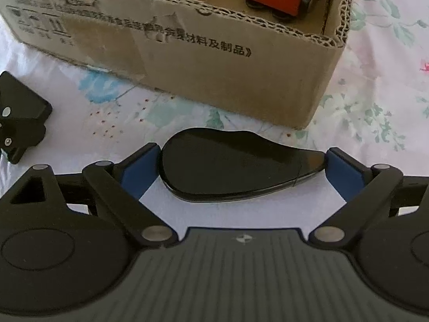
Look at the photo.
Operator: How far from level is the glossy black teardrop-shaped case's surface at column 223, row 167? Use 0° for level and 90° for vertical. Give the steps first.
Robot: Normal (right, down, forward): (0.00, -0.36, -0.93)
Up: (-0.05, -0.32, -0.95)
Result: 4°.
